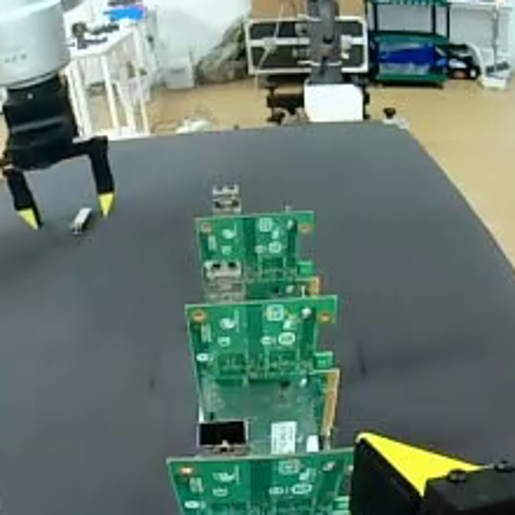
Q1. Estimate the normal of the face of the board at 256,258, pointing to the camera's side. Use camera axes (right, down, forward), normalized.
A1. (0.05, 0.56, -0.83)

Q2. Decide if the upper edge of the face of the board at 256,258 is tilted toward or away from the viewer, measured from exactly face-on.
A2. Toward.

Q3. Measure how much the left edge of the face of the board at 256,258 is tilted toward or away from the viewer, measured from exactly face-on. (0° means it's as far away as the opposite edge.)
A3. Toward by 3°.

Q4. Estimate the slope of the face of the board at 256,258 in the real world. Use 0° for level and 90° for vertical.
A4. 90°.

